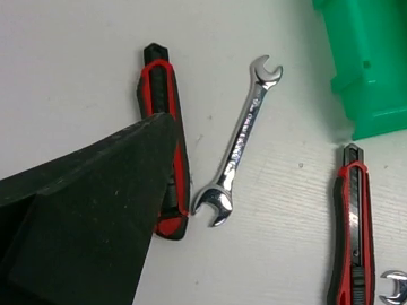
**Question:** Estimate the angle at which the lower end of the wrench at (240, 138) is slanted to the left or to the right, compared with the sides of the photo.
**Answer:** 21 degrees left

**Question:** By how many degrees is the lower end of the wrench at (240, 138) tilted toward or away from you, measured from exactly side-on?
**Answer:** 12 degrees toward

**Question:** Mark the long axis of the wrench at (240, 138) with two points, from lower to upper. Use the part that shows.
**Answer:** (207, 225) and (270, 57)

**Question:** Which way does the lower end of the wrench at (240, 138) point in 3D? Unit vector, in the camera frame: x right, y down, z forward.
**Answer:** x=-0.35, y=0.93, z=-0.14

